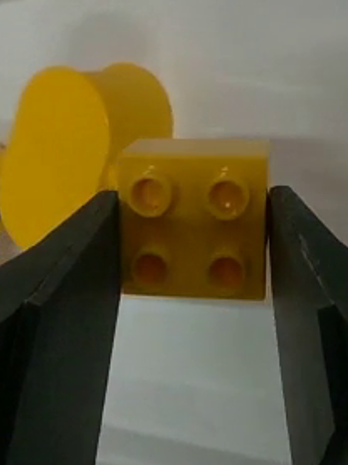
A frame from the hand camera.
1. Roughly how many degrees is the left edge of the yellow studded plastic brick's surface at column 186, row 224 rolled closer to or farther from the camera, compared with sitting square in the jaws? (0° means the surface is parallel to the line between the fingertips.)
5° farther
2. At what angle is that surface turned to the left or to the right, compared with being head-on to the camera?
9° left
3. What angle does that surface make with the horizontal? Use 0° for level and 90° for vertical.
25°
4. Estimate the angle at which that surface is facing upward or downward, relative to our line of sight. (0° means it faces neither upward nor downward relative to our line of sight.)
14° down
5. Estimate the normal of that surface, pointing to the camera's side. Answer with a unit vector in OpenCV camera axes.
[-0.17, 0.25, -0.95]
